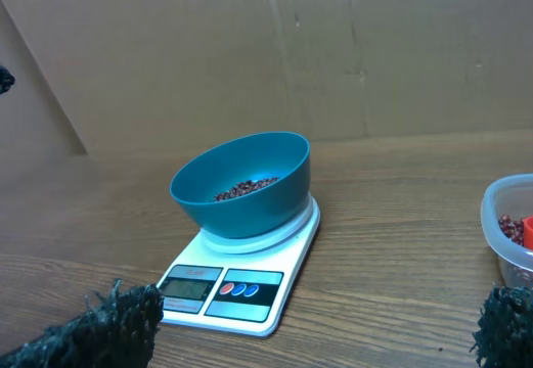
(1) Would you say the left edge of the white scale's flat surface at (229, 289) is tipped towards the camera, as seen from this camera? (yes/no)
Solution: No.
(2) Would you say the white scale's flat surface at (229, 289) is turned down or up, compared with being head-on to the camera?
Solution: Up.
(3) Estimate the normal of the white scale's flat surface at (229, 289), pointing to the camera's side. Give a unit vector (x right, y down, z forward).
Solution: [-0.32, -0.78, -0.54]
